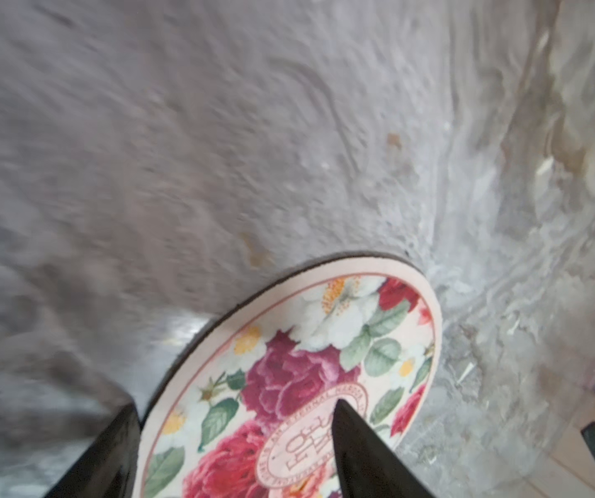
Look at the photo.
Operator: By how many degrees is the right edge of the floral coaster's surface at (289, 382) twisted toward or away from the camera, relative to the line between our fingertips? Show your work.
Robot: Normal (right, down, forward): (0.55, 0.35, -0.76)
Line between the fingertips: (0.98, 0.00, 0.21)
Result: 22 deg away
